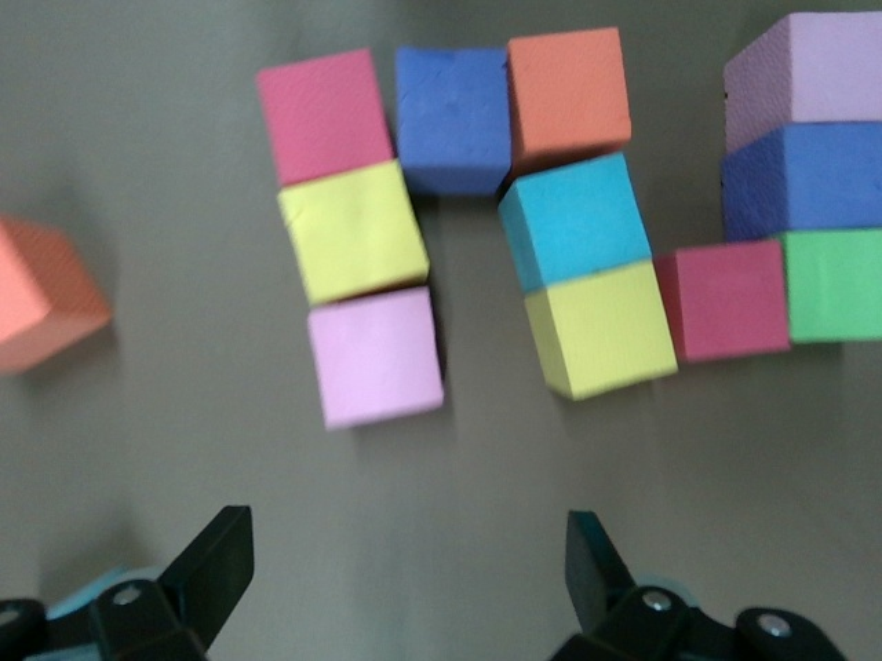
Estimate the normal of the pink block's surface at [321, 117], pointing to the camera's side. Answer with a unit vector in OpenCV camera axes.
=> x=0.06, y=0.00, z=-1.00
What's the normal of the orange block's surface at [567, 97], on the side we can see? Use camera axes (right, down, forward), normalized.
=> x=0.06, y=0.01, z=-1.00
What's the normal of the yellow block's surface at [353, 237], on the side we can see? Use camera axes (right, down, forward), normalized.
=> x=0.06, y=-0.01, z=-1.00
